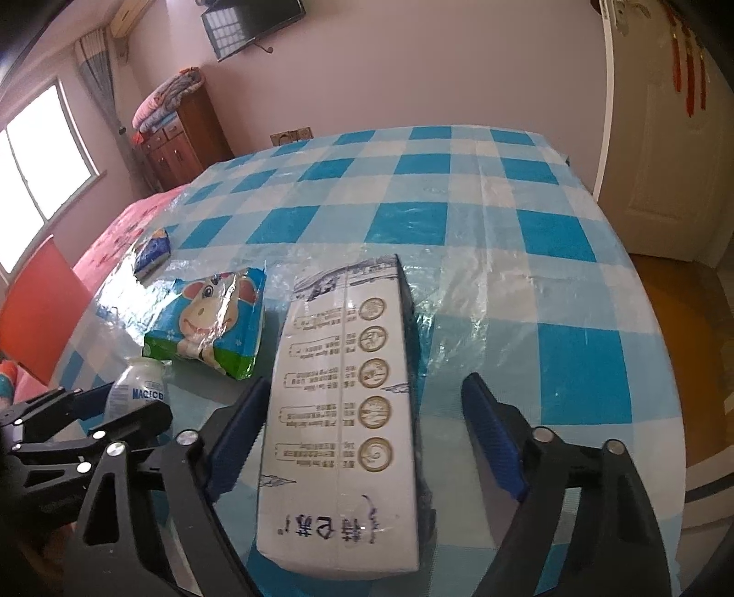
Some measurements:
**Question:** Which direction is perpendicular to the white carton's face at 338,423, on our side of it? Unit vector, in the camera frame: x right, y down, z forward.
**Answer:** [-0.32, -0.65, -0.69]

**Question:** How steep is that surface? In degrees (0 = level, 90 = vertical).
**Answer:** 8 degrees.

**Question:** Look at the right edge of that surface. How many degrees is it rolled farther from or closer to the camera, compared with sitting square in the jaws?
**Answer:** 18 degrees closer to the camera.

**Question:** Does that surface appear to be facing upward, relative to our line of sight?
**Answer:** Yes.

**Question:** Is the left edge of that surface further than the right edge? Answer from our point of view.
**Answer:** Yes.

